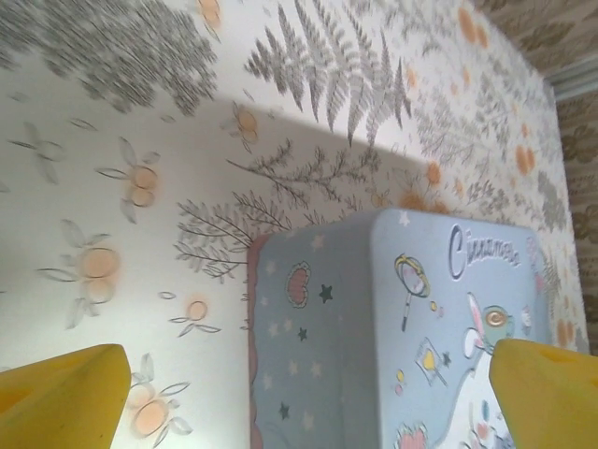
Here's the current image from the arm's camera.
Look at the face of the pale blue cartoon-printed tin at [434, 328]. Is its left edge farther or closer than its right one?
closer

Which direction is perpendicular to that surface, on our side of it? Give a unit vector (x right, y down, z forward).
(0.65, -0.12, -0.75)

